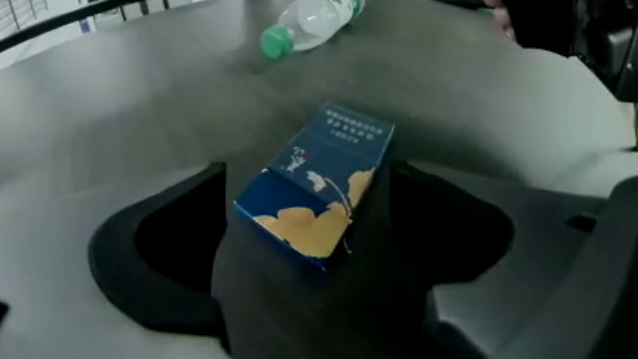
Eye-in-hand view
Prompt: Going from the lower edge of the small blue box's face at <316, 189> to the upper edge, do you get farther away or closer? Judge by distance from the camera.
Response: Farther away

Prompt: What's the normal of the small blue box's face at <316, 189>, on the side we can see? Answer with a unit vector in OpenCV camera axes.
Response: x=0.01, y=-0.55, z=-0.84

